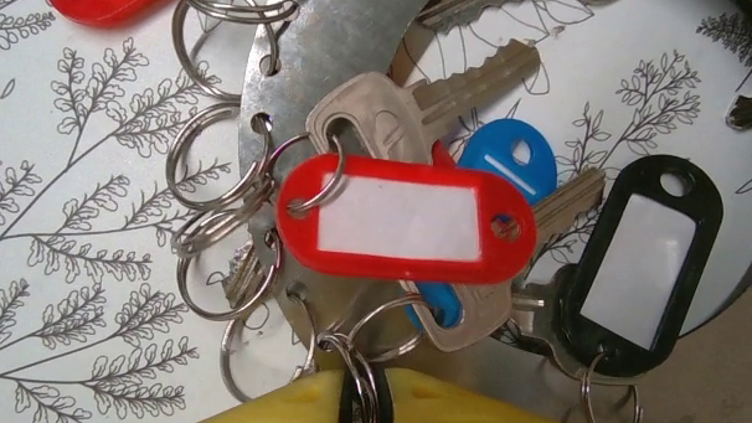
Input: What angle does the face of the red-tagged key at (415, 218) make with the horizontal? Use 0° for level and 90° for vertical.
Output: 10 degrees
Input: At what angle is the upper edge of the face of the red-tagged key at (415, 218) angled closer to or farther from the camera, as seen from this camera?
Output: farther by 7 degrees
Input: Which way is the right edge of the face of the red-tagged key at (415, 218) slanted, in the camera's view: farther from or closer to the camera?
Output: farther
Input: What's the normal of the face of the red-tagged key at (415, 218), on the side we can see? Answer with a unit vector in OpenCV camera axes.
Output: (0.13, -0.14, -0.98)
